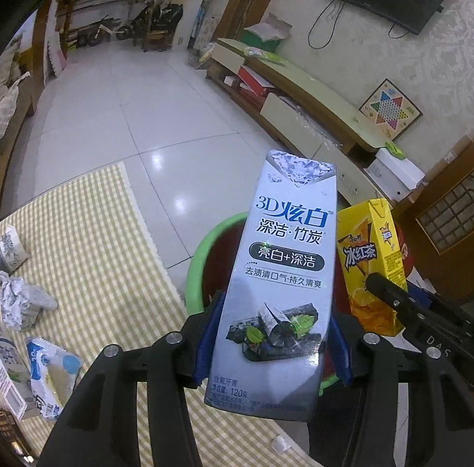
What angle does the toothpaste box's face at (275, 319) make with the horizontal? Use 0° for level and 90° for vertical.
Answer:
18 degrees.
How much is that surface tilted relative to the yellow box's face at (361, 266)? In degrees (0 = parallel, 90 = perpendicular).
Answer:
67 degrees.
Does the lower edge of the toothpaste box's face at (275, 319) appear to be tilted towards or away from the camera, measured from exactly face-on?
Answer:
Towards.
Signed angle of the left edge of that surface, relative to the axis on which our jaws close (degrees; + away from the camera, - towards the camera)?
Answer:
-3
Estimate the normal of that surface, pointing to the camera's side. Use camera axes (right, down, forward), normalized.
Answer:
(-0.08, -0.54, -0.84)
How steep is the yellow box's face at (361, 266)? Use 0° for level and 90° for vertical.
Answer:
84 degrees.
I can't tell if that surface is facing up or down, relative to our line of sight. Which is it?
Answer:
Down.
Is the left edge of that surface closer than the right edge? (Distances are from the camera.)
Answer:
No.
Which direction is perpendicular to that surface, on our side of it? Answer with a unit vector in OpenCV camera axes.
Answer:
(-0.88, 0.11, -0.46)
